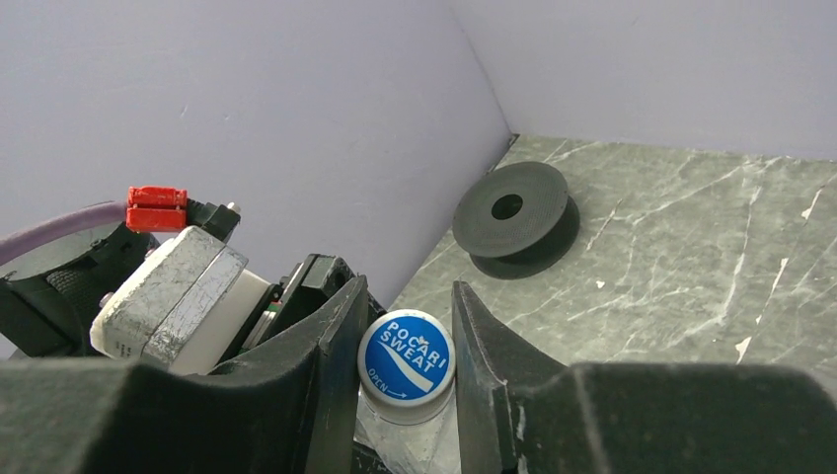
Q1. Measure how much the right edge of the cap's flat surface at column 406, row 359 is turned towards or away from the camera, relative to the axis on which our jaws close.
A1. Away by 1 degree

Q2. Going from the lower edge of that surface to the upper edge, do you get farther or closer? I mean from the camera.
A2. Farther

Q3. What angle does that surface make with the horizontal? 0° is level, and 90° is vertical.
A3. 34 degrees

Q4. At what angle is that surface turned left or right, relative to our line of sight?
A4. Left by 2 degrees

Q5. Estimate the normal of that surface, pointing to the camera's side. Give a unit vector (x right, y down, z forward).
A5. x=-0.01, y=-0.46, z=-0.89

